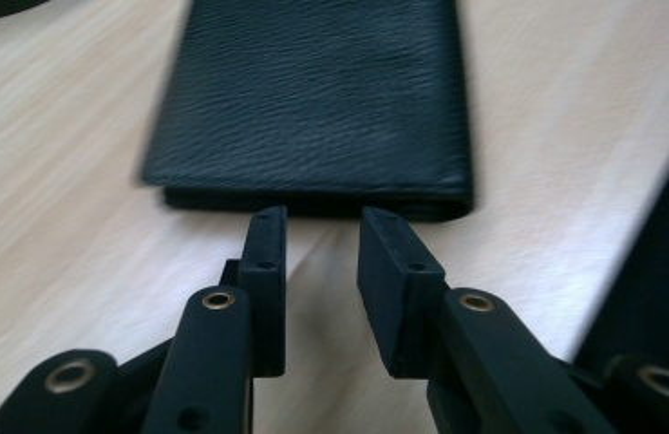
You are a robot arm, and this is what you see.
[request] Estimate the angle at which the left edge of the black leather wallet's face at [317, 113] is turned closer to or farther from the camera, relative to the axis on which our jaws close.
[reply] 6 deg farther
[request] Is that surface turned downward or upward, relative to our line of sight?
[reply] up
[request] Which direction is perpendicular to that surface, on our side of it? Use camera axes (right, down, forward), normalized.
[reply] [0.01, -0.42, -0.91]
